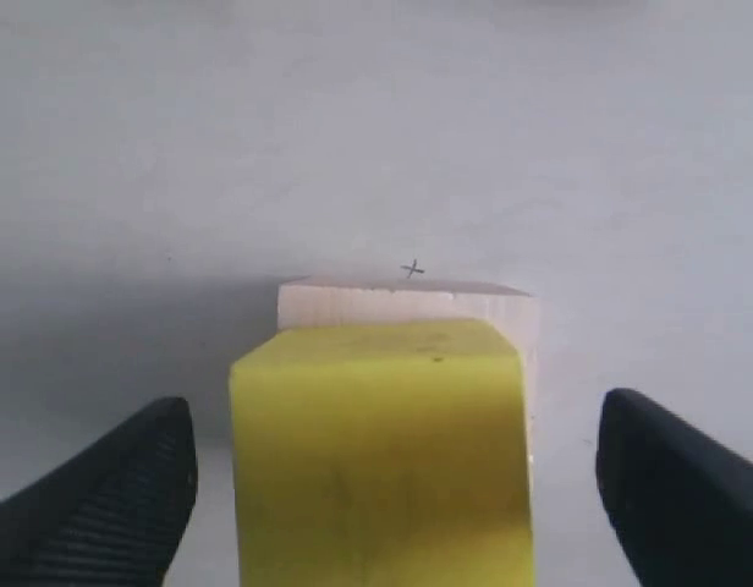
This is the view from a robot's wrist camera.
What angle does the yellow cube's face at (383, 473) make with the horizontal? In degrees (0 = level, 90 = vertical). 3°.
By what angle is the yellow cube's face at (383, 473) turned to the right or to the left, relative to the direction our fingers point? 1° left.
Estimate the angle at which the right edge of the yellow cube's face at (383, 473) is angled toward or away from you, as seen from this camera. 1° toward.
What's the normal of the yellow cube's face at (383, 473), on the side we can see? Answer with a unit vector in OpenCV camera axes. (-0.02, 0.02, -1.00)
